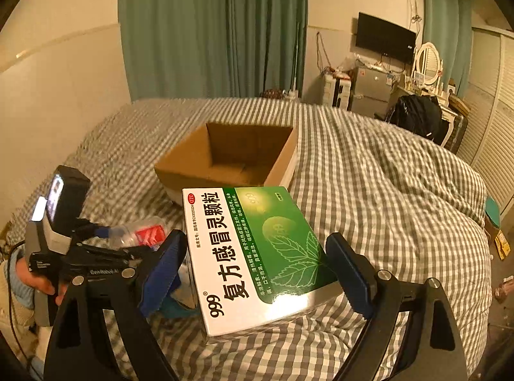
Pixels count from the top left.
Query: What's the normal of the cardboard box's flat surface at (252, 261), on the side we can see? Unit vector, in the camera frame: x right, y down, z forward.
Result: (0.21, -0.72, -0.66)
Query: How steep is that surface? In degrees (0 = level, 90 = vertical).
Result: 16°
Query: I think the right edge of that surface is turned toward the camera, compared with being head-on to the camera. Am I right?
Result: no
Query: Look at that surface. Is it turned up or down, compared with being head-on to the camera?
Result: up
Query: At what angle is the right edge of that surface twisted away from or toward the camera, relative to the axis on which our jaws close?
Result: away by 12°
